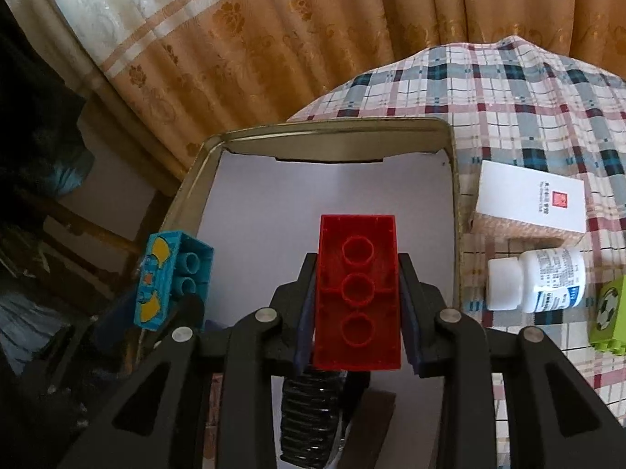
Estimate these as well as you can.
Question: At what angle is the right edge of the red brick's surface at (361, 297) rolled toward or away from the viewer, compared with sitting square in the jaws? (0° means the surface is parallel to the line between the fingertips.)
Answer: toward by 3 degrees

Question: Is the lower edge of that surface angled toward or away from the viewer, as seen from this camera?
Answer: toward

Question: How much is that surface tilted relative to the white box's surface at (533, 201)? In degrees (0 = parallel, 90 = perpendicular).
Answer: 14 degrees

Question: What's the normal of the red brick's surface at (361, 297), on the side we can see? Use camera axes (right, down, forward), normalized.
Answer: (-0.18, -0.36, -0.92)

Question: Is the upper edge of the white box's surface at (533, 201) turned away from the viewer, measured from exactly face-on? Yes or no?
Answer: yes

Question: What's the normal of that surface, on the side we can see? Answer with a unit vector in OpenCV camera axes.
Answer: (-0.40, -0.39, -0.83)

